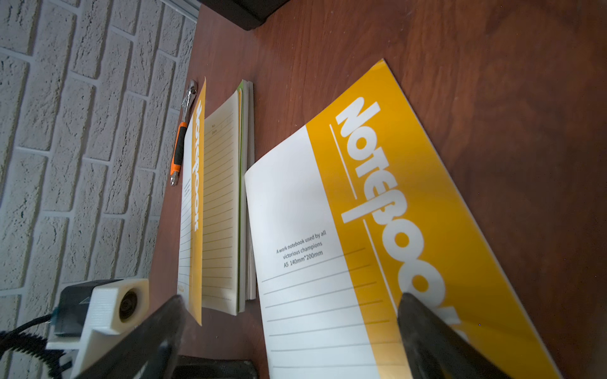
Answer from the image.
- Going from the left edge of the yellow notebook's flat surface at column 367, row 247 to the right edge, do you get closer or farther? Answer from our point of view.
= closer
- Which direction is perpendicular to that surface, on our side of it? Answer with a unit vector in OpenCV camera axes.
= [-0.69, -0.15, -0.71]
